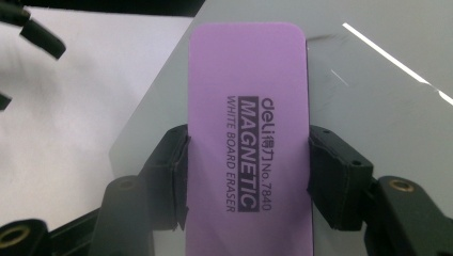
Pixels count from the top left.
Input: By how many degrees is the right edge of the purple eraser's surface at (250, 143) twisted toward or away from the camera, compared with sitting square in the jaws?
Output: 3 degrees toward the camera
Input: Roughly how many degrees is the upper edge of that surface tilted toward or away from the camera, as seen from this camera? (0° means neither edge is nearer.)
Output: 1 degree away from the camera
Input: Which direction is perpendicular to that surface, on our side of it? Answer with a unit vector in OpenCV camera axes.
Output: (-0.05, -0.08, -1.00)
